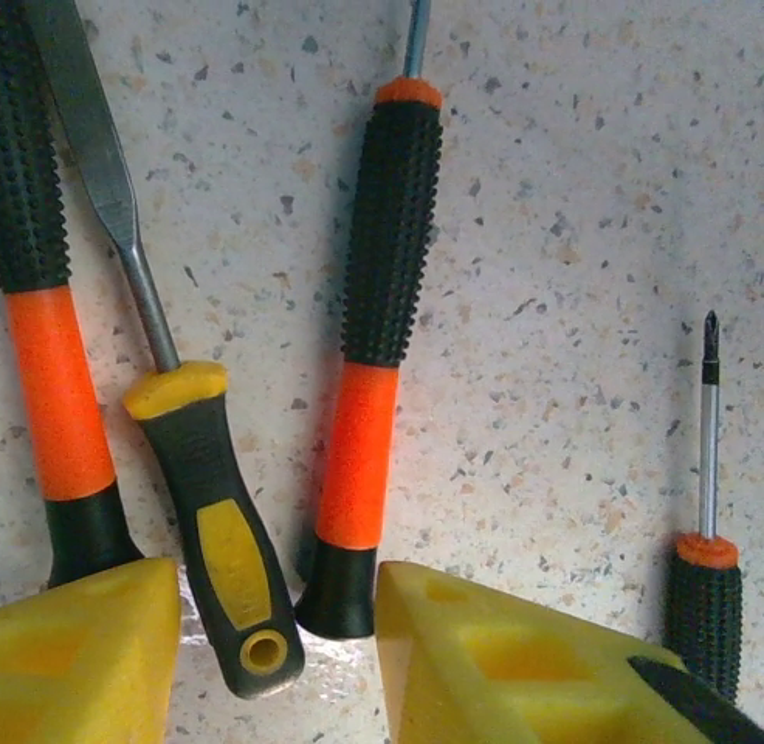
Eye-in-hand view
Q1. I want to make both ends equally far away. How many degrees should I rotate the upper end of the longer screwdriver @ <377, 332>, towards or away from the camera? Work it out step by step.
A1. Ends: upper <419, 0>; lower <336, 639>
Axis, lower to upper (right, down, forward): (0.13, -0.98, -0.13)
Result: turn it 5° away from the camera

